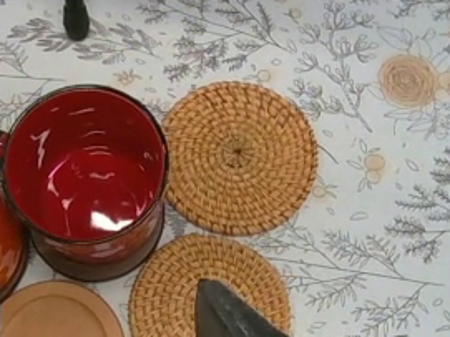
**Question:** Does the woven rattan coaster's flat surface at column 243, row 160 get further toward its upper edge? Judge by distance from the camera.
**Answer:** Yes.

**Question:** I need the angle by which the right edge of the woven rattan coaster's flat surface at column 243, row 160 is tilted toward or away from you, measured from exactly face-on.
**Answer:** Away by 8°.

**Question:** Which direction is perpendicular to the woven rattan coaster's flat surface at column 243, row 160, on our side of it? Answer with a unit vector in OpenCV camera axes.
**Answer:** [0.10, -0.34, -0.94]

